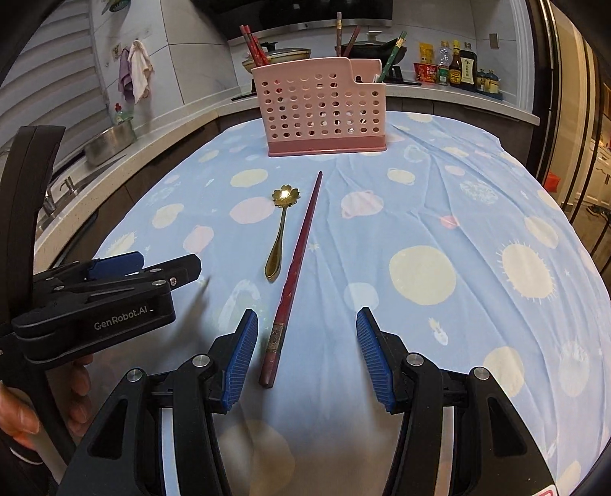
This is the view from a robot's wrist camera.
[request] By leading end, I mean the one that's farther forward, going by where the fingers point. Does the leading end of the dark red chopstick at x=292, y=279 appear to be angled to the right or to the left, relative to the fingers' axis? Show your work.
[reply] Ends: upper x=321, y=171; lower x=264, y=387
Axis, lower to upper (right, down, forward): (0.17, -0.69, 0.71)
Fingers: (0.00, -0.22, 0.98)
Result: To the right.
